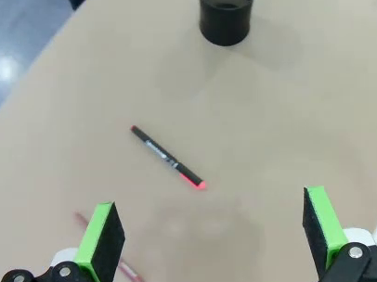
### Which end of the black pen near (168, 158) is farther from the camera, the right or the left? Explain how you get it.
Ends: left (131, 126); right (205, 188)
Axis, right to left (right, down, forward): x=-0.76, y=-0.62, z=0.20
Result: Left.

